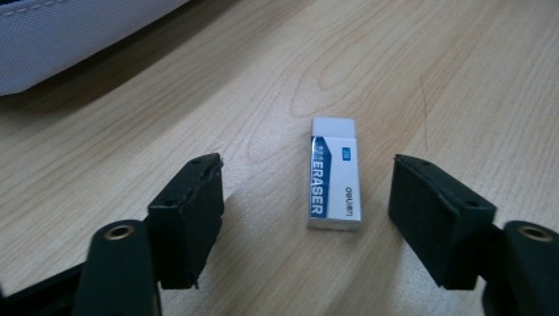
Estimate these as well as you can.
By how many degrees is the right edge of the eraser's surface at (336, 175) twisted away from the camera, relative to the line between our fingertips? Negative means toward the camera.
-1
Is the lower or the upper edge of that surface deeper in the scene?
Upper.
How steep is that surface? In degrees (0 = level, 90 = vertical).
1 deg.
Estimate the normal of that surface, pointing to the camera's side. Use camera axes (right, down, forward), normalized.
(-0.01, -0.50, -0.86)
